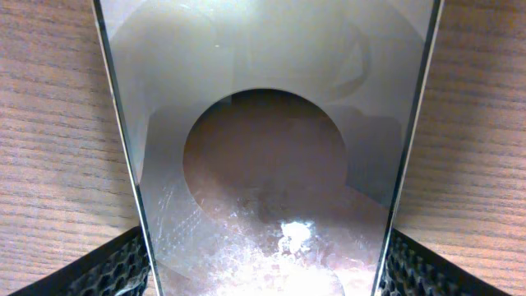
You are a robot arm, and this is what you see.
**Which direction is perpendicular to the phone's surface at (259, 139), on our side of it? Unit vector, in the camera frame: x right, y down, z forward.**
(0.02, 0.34, -0.94)

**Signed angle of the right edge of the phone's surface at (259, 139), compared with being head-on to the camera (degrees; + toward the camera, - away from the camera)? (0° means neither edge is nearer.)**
0

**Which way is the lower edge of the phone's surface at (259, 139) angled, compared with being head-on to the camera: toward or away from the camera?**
Away

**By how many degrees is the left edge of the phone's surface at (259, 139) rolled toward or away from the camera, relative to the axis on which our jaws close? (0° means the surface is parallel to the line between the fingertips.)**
Toward by 1 degree

